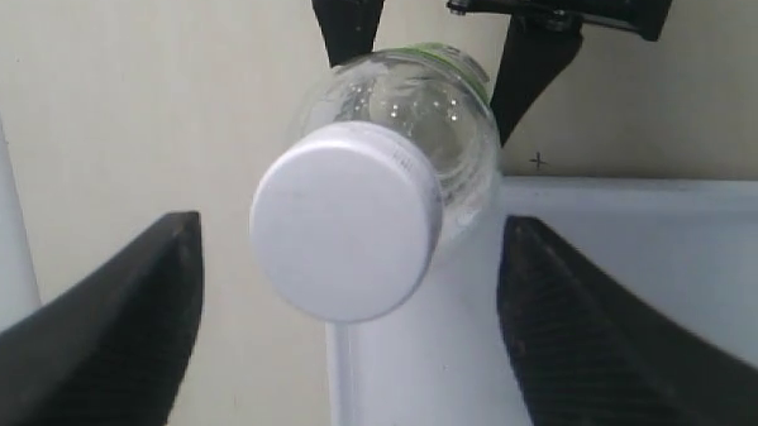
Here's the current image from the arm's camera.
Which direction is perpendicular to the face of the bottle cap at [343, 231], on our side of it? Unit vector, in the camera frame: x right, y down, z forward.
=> [-0.31, 0.23, -0.92]
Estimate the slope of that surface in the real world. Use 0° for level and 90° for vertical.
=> 1°
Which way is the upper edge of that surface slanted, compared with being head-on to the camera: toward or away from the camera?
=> Toward
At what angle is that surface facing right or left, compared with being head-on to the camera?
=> Left by 22°
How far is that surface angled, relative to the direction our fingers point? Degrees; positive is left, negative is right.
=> 22
